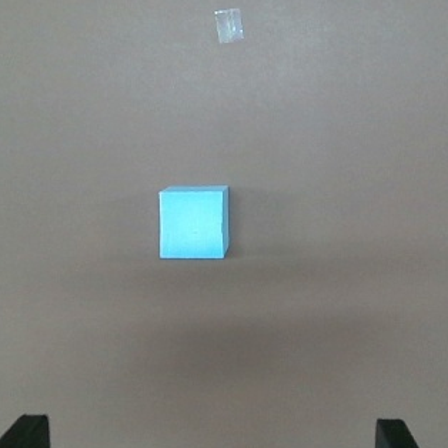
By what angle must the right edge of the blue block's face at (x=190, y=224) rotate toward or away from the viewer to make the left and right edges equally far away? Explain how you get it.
Normal (right, down, forward): [-0.13, 0.20, -0.97]
Result: Turn it 11 deg away from the viewer
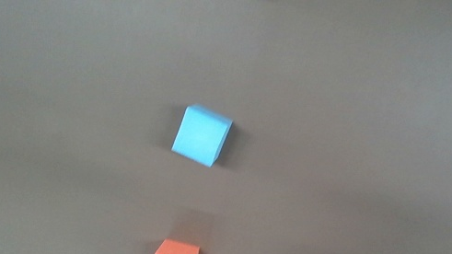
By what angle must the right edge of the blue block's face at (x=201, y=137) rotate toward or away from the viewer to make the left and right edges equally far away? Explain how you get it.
Normal (right, down, forward): [-0.12, 0.10, -0.99]
Result: Turn it 11 deg away from the viewer
